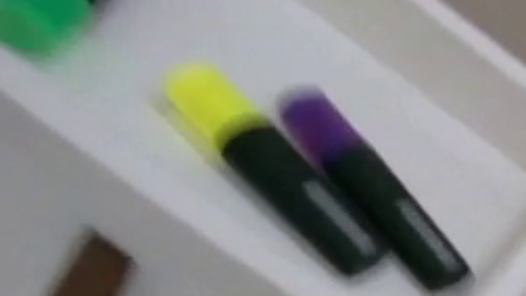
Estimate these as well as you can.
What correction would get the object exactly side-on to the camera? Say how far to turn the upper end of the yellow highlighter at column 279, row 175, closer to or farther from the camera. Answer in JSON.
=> {"turn": "closer", "degrees": 28}
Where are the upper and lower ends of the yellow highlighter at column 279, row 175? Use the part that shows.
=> column 174, row 69 and column 371, row 267
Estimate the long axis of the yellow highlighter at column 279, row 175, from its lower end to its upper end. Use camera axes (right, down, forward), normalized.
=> [-0.62, -0.61, 0.49]
